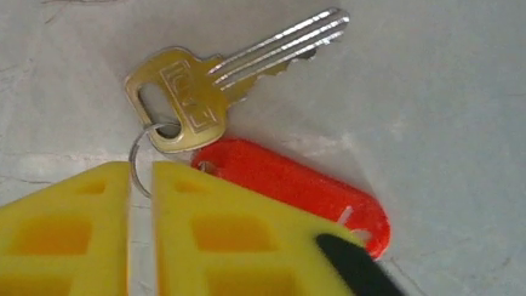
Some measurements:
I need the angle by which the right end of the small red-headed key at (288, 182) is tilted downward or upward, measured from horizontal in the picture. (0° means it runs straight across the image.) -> 22° downward
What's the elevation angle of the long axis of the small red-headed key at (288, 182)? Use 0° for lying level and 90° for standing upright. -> 0°
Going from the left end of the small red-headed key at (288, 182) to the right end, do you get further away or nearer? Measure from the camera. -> Further away
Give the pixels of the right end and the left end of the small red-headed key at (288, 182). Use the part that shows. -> (394, 225) and (198, 145)
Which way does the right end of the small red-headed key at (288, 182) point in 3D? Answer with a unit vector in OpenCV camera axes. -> x=0.91, y=0.34, z=0.22
